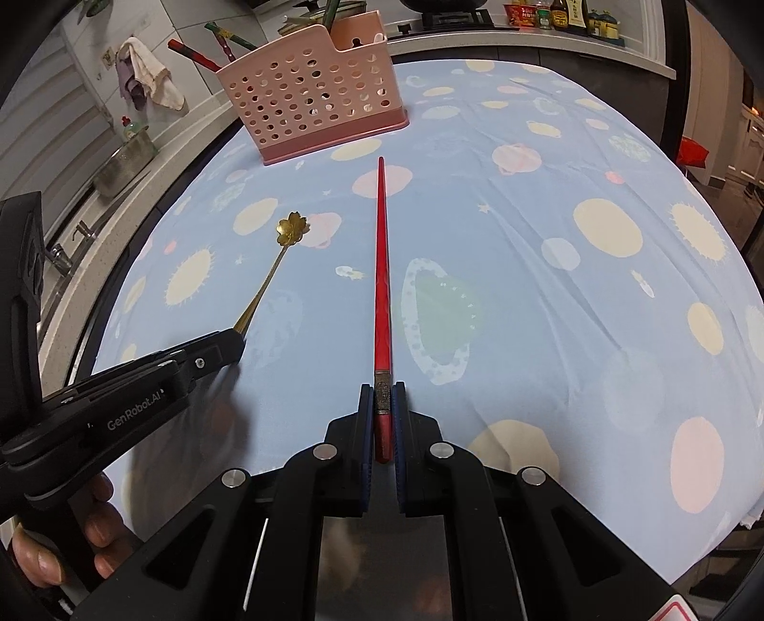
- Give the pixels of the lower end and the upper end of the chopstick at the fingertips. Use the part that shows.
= column 384, row 464 and column 381, row 156
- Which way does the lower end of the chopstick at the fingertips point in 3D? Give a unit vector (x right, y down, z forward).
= x=0.01, y=0.81, z=-0.58
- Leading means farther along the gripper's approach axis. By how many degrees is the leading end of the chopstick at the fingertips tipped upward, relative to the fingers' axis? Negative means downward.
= 42
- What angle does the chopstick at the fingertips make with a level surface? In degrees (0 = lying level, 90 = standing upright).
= 2 deg
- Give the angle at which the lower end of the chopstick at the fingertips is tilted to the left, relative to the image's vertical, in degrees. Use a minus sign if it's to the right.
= -1
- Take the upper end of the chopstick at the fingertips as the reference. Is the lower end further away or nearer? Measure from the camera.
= nearer
